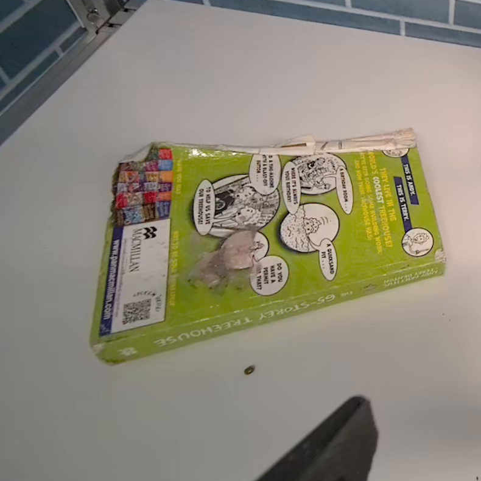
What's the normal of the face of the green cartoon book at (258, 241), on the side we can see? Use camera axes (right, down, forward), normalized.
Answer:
[-0.22, -0.50, -0.83]
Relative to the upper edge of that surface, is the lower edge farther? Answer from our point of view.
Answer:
No.
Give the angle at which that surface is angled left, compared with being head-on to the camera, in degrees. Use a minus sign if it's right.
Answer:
13
